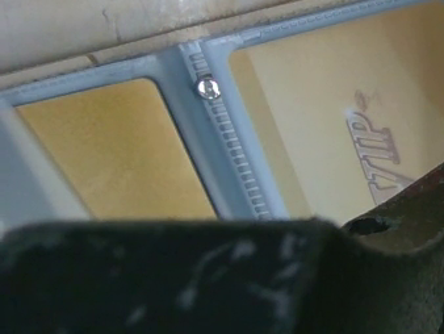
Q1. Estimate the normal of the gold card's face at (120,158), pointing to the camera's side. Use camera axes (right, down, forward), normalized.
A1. (-0.37, 0.40, -0.84)

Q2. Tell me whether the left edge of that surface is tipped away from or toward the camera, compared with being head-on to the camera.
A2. Away.

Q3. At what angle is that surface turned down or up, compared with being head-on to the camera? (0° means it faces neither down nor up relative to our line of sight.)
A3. Down by 25°.

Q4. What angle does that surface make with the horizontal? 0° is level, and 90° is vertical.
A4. 3°.

